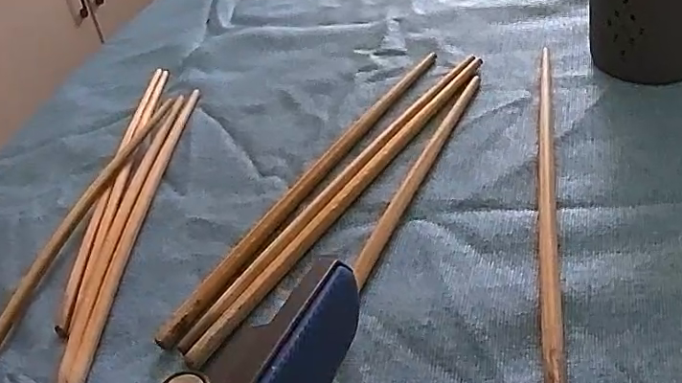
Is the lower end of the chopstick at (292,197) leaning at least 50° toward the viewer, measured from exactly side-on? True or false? False.
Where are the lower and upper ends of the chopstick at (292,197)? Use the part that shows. (161,347) and (435,54)
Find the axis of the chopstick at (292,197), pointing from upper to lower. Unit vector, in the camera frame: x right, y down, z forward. x=-0.59, y=0.64, z=-0.49
